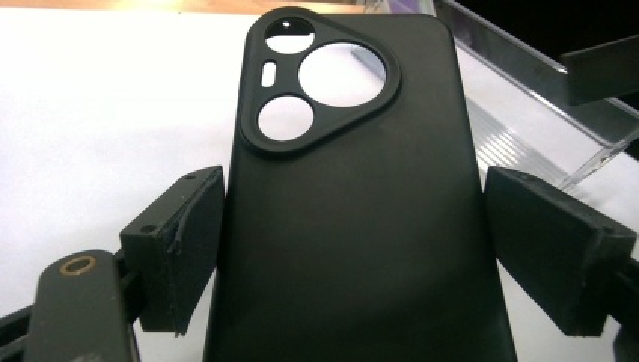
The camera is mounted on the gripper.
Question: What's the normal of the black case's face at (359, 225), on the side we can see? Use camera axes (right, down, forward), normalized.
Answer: [0.05, -0.34, -0.94]

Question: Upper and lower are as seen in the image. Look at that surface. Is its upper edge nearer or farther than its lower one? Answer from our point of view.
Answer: farther

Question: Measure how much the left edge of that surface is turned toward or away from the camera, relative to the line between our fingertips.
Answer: 3 degrees toward the camera

